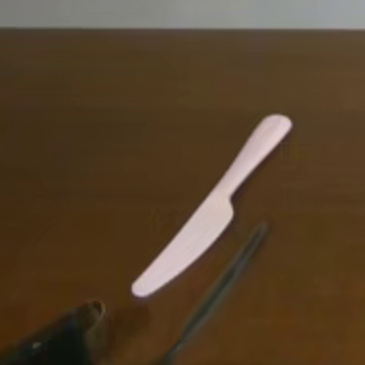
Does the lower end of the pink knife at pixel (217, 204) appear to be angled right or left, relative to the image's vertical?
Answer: Left
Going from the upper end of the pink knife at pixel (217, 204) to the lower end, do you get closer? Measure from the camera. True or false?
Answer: True
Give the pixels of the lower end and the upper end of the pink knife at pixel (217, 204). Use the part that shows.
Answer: (146, 301) and (282, 114)
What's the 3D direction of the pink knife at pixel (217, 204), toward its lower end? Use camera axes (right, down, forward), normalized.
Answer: x=-0.47, y=0.59, z=-0.66
